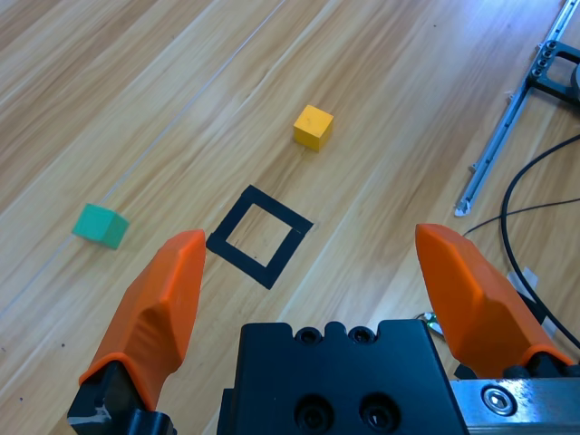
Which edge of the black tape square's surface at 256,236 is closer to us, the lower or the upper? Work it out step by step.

Normal (right, down, forward): x=-0.02, y=-0.35, z=-0.94
Result: The lower edge

